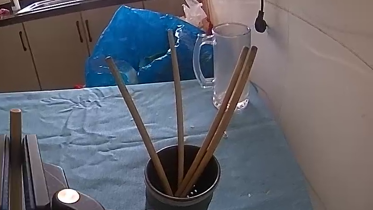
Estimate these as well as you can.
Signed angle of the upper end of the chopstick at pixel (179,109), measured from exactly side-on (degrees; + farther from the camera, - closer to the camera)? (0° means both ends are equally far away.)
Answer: -7
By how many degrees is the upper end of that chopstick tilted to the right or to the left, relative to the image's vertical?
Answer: 4 degrees to the left
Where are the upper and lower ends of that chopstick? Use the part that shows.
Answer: (169,29) and (179,190)
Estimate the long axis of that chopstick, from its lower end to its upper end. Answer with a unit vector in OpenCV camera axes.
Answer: [-0.09, -0.99, -0.10]
